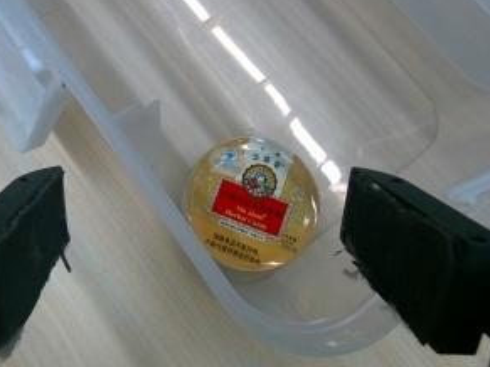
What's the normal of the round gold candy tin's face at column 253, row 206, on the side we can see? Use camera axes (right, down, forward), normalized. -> x=0.19, y=-0.12, z=-0.97
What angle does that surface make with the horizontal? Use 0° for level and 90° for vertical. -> 2°.
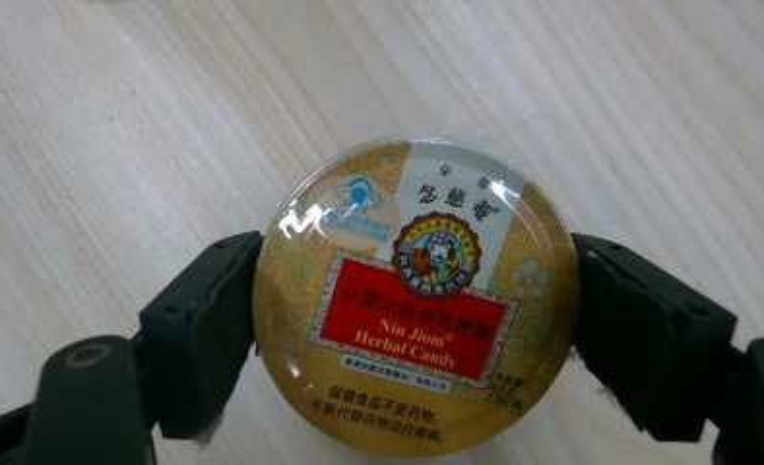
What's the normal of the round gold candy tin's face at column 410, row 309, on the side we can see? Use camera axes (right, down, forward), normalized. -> x=0.08, y=0.14, z=-0.99
